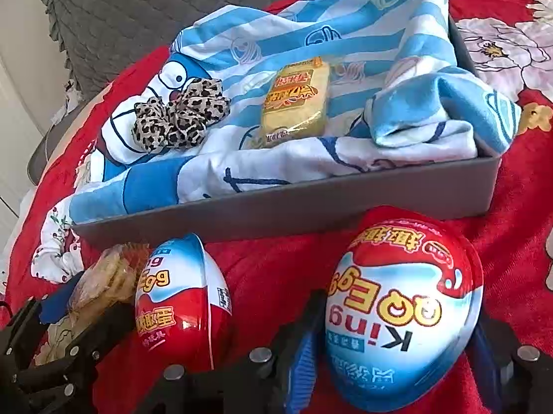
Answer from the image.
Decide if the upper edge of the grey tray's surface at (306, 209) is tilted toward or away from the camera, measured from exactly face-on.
Toward the camera
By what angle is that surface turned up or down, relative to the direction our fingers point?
42 deg down
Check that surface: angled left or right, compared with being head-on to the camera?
Left
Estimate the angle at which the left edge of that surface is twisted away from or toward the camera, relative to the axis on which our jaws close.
1 deg toward the camera
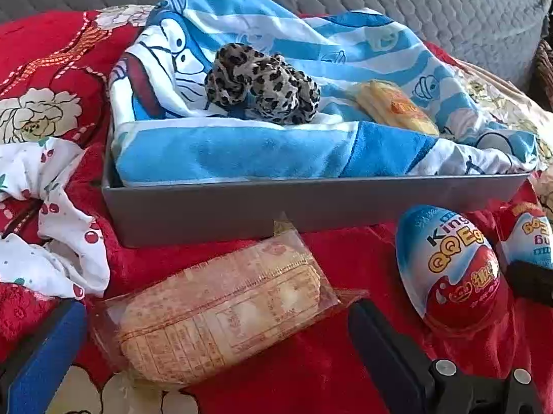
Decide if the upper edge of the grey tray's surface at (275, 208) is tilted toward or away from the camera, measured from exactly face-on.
Toward the camera
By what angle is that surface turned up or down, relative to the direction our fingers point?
32 deg down
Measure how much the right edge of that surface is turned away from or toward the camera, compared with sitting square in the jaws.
8 deg away from the camera
